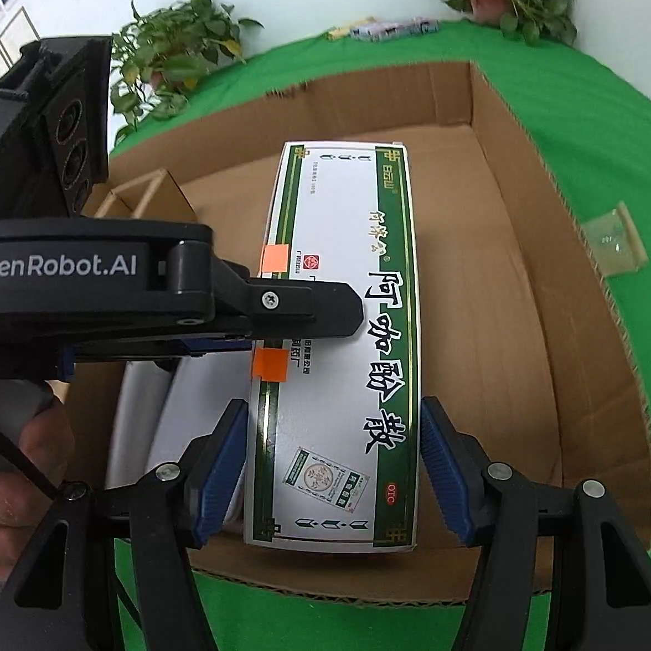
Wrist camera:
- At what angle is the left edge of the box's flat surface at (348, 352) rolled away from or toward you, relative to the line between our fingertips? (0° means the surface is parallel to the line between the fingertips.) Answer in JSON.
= {"direction": "away", "degrees": 3}
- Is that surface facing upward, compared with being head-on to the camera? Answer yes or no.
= Yes.
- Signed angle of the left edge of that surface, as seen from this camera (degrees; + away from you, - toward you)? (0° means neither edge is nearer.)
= 0
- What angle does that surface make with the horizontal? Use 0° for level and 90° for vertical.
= 18 deg.
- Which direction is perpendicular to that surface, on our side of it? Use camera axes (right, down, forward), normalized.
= [-0.07, -0.29, -0.96]
